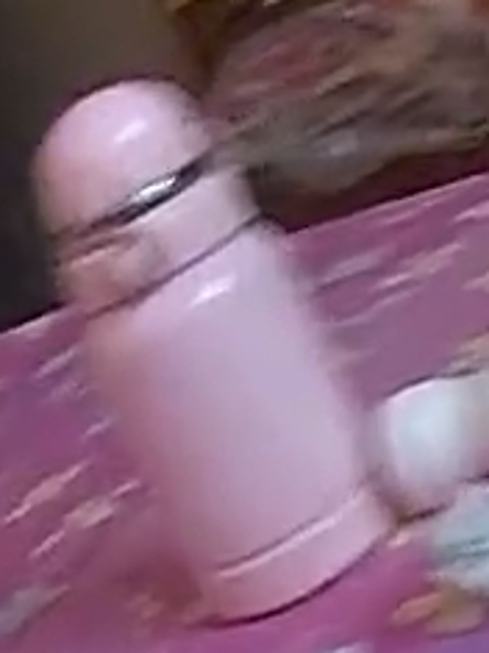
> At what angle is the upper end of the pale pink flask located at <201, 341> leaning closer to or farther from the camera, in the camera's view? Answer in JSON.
{"direction": "closer", "degrees": 7}
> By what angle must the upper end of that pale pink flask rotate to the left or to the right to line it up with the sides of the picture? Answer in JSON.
{"turn": "right", "degrees": 21}
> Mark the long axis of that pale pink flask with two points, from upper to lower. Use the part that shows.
<107, 85> and <308, 595>
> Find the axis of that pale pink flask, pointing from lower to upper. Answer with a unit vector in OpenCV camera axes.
[-0.40, -0.91, -0.12]
